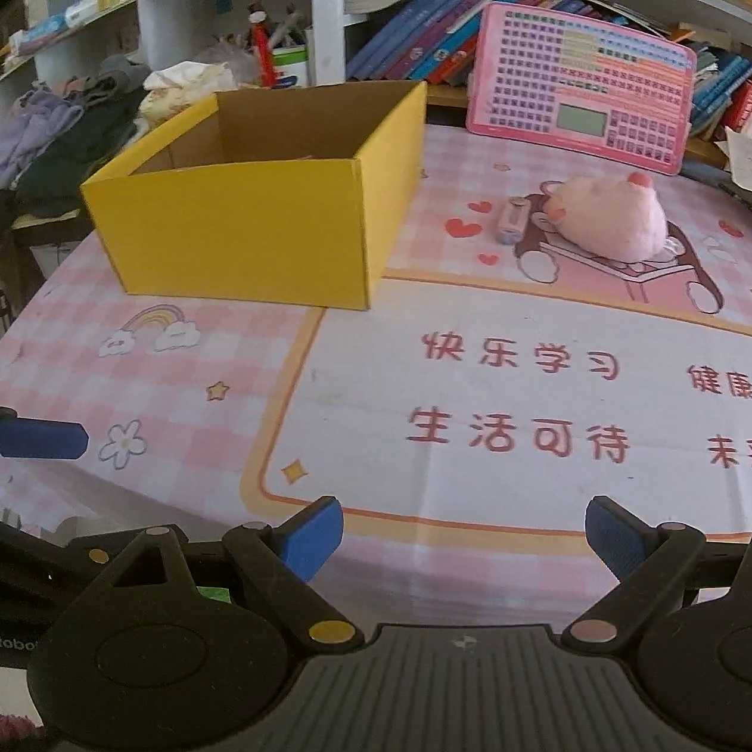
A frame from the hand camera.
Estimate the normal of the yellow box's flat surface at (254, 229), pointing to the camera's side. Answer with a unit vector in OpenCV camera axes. x=-0.21, y=0.78, z=-0.59
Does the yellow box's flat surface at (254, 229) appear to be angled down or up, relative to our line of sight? Down
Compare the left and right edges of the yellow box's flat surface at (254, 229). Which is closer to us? Right
